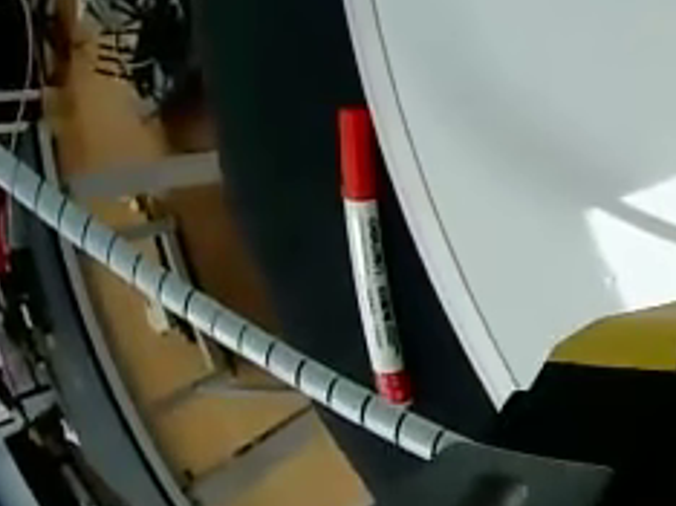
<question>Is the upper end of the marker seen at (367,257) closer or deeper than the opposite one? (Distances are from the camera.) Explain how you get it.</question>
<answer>Ends: upper (355,108); lower (399,404)
Axis, lower to upper (right, down, forward): [-0.10, -0.95, -0.30]
Result: closer</answer>
